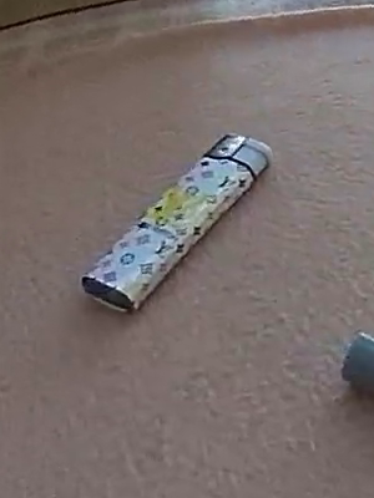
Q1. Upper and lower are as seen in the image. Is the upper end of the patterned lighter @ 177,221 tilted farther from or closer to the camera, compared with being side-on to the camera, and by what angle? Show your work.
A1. Ends: upper 260,139; lower 99,308
Axis, lower to upper (right, down, forward): (0.58, -0.63, 0.52)
Result: farther by 33 deg

